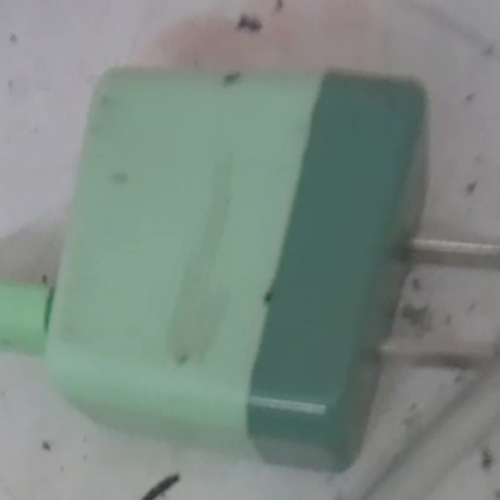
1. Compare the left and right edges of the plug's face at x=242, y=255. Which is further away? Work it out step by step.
Normal (right, down, forward): x=-0.19, y=-0.42, z=-0.89
Result: left
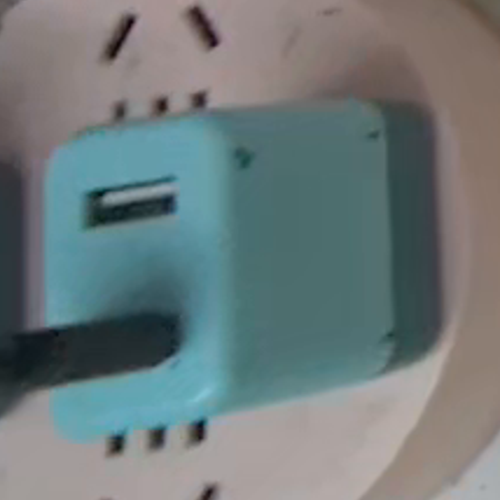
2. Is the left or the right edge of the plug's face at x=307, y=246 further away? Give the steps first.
Normal (right, down, forward): x=0.77, y=-0.10, z=-0.63
Result: right
